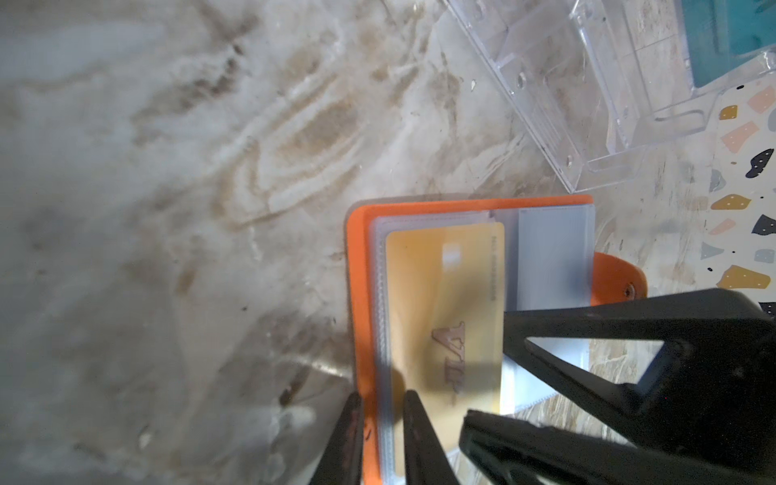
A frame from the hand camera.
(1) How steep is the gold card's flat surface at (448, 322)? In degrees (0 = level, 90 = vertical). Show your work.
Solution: Normal (right, down, forward): x=0.44, y=0.08, z=-0.89
Up: x=0.57, y=0.06, z=-0.82
Result: 9°
